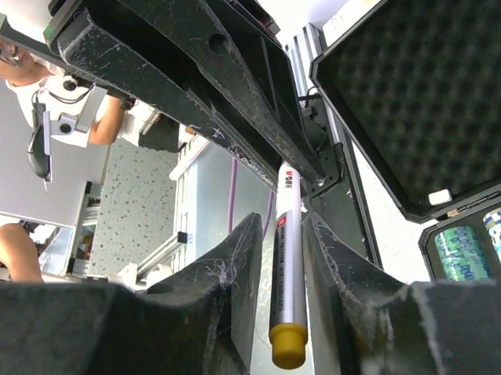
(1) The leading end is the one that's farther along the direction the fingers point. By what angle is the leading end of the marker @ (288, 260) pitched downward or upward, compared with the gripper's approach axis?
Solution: Down by 21°
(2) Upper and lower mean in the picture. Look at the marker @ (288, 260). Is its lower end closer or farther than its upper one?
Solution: Closer
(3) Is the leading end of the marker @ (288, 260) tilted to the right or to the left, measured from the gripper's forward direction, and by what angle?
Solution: Right by 1°
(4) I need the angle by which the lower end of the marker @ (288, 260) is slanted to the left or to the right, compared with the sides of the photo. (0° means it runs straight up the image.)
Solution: Left by 1°
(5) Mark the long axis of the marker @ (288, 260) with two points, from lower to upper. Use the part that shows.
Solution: (287, 369) and (289, 163)
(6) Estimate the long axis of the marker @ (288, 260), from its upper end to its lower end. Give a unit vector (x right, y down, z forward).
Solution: x=-0.10, y=0.52, z=-0.85
